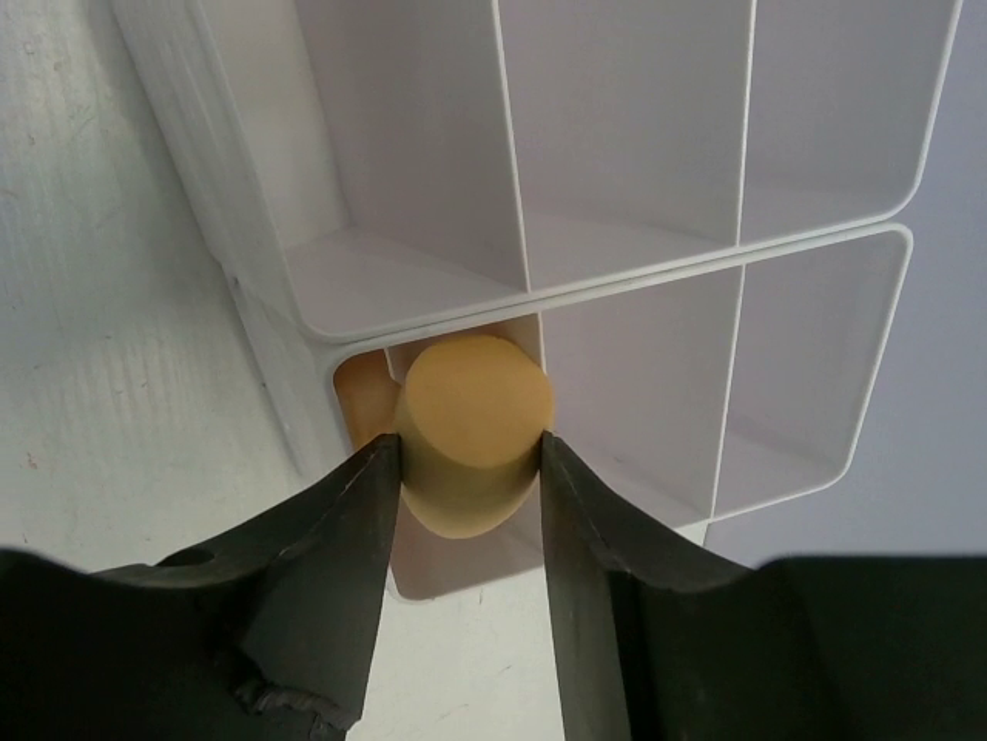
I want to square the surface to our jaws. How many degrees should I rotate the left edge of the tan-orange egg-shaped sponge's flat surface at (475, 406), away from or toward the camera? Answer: Turn it away from the camera by 6°
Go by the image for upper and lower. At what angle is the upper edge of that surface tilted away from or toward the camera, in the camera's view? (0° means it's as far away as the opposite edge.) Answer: Away from the camera by 26°
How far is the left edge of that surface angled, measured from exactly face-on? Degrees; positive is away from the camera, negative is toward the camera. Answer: -5
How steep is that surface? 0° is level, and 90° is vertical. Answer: 60°
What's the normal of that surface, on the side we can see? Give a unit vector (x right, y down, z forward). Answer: (0.11, -0.50, -0.86)
